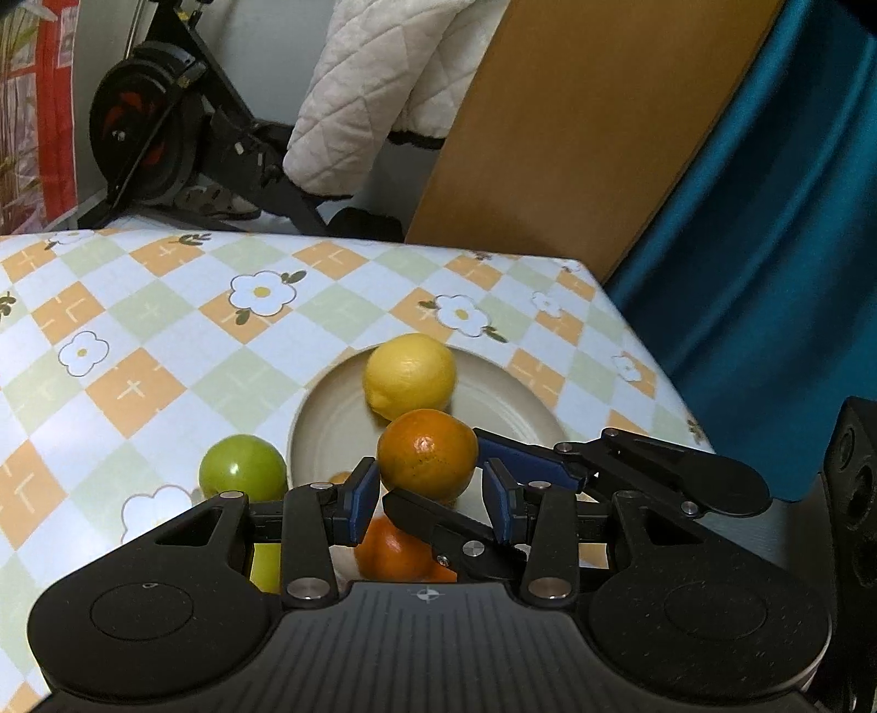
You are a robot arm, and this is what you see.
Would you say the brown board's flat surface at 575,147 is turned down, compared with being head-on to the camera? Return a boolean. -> true
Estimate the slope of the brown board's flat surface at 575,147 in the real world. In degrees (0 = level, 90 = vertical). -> 90°
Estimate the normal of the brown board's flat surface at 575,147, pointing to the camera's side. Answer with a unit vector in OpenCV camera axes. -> [-0.14, 0.69, -0.71]
